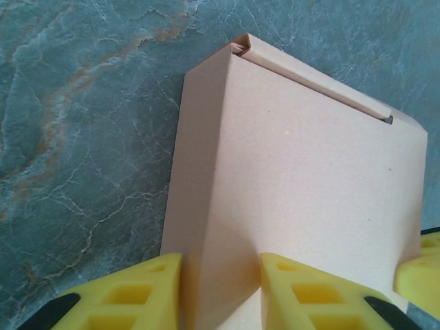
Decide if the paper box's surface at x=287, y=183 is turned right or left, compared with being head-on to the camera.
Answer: Right
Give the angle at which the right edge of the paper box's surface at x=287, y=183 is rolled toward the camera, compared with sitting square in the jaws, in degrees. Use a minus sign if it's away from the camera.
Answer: -33
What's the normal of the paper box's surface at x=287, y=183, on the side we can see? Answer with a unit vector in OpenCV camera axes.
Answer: x=0.53, y=0.02, z=-0.85
